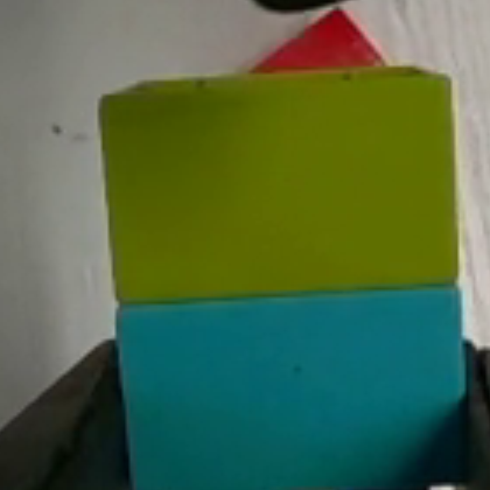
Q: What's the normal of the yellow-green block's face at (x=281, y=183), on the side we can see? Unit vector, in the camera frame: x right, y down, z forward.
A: (-0.07, 0.13, -0.99)
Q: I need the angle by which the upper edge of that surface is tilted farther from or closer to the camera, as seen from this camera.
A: 5° closer
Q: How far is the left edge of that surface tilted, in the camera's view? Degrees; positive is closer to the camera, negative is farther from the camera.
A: -3
